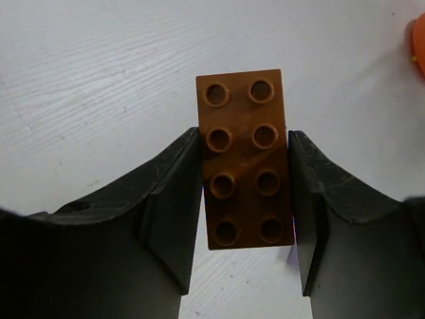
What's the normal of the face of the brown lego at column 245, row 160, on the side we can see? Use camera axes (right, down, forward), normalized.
[-0.17, 0.10, -0.98]

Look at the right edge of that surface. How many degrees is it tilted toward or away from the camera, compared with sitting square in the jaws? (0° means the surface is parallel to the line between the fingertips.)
3 deg toward

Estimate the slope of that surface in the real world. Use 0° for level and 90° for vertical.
41 deg

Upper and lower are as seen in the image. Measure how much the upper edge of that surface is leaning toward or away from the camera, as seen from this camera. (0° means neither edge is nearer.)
6 deg toward

